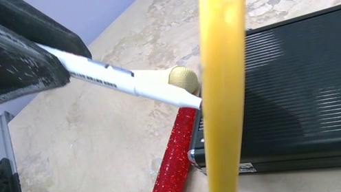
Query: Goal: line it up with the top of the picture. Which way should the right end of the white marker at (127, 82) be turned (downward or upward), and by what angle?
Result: turn it 17° up
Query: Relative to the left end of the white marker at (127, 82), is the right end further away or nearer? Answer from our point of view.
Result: nearer
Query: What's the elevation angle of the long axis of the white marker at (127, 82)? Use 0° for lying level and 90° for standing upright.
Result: 26°
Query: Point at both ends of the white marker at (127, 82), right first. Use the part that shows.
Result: (200, 104) and (36, 53)
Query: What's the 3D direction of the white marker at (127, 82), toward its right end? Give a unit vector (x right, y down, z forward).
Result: [0.90, 0.26, -0.34]
